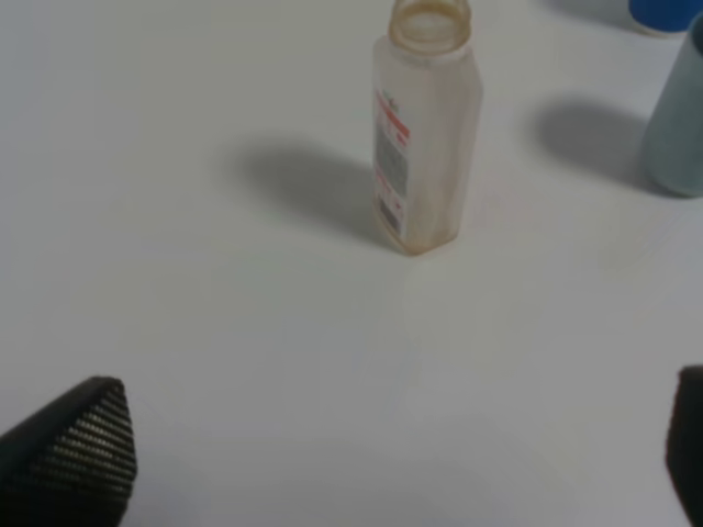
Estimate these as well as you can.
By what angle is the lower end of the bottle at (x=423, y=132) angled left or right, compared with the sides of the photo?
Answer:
3° left
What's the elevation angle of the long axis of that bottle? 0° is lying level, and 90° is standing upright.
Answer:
88°
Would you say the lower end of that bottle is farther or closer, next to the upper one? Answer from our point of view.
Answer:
farther
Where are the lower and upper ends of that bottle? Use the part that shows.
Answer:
(x=417, y=254) and (x=429, y=0)
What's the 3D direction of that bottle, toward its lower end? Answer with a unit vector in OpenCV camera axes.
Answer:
x=0.05, y=0.63, z=0.78
